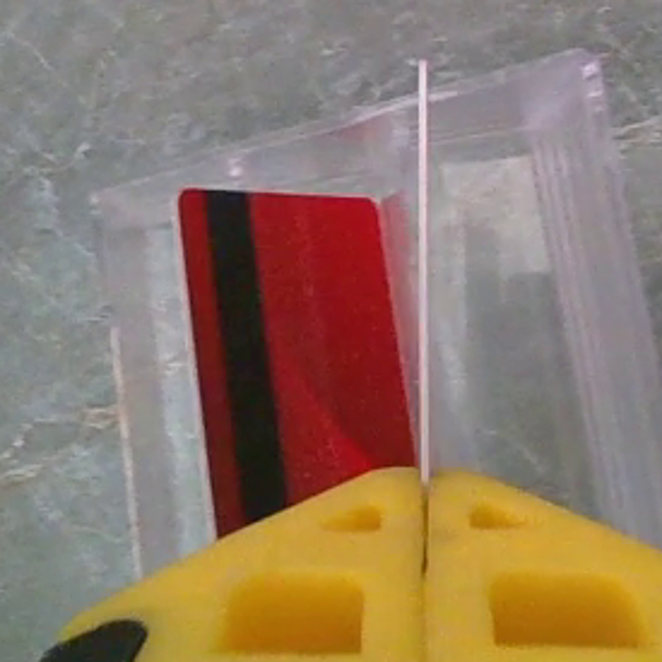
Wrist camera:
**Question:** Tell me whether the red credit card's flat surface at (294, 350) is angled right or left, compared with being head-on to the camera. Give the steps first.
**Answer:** Normal (right, down, forward): x=0.74, y=-0.15, z=-0.66
Result: Right.

